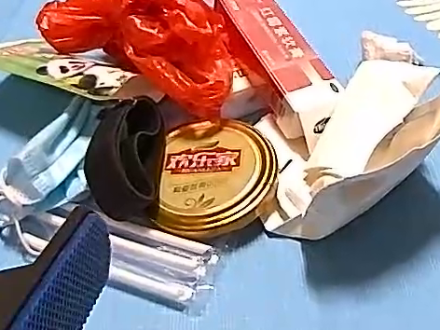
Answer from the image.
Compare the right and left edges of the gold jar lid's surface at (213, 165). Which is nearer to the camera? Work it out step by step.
Normal (right, down, forward): [-0.19, -0.66, -0.73]
Result: Right.
